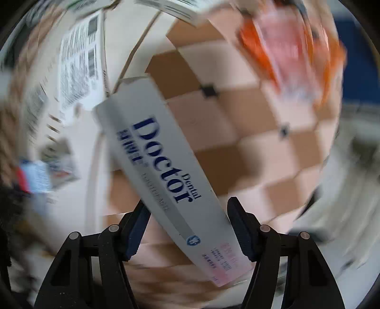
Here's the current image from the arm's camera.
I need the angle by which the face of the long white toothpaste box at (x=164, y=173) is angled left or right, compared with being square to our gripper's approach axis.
Right by 13 degrees
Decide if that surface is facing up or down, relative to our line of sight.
Down
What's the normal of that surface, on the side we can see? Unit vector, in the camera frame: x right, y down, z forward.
(0.23, 0.08, -0.97)
